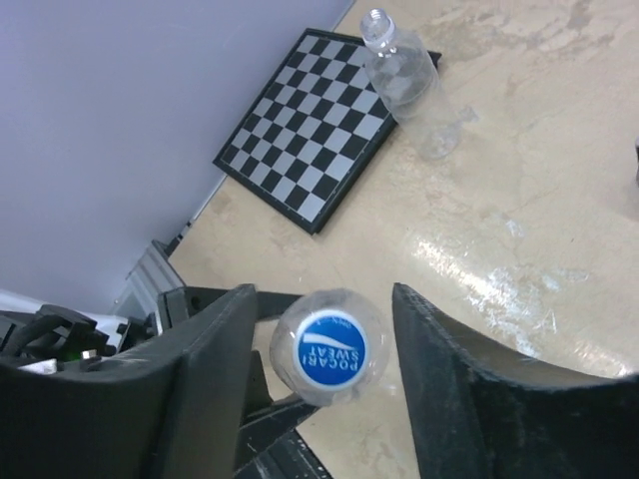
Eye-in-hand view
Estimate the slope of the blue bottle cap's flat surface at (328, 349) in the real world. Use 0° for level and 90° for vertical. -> 36 degrees
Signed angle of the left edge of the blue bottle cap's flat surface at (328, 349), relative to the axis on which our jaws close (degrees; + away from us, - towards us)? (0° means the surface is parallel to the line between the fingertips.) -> -3
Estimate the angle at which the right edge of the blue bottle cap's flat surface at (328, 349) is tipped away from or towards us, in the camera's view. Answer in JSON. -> {"direction": "away", "degrees": 3}
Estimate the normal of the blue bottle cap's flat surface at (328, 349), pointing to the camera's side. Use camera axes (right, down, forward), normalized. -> x=0.03, y=-0.21, z=-0.98
